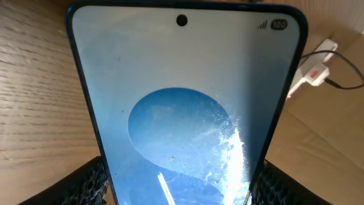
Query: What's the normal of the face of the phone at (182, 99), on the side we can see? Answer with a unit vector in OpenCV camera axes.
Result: x=-0.05, y=0.45, z=-0.89
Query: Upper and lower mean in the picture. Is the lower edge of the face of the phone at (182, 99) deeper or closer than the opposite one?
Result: Deeper.
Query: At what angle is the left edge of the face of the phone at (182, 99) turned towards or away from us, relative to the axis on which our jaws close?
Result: 2 deg away.
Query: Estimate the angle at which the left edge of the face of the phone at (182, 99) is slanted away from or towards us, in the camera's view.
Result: 3 deg away.
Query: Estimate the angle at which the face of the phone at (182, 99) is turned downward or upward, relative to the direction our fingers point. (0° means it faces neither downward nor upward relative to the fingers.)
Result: 1 deg down.
